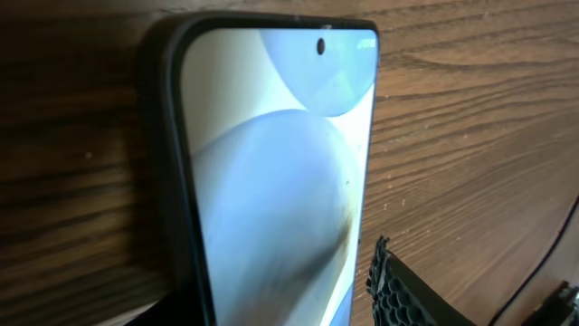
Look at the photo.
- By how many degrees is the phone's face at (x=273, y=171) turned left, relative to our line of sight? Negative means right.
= -38
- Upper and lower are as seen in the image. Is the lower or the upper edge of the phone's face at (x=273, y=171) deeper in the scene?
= The lower edge
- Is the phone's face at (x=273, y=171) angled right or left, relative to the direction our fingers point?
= Right
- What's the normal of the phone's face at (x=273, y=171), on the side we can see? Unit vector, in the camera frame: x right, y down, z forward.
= (0.63, 0.27, -0.72)
